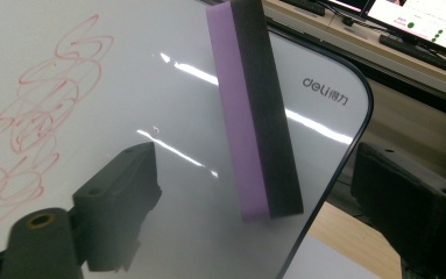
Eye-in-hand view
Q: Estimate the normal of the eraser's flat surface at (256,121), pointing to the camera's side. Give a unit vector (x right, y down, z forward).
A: x=-0.23, y=-0.07, z=-0.97
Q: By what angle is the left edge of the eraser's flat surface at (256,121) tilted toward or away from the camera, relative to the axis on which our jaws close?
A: 12 degrees away from the camera
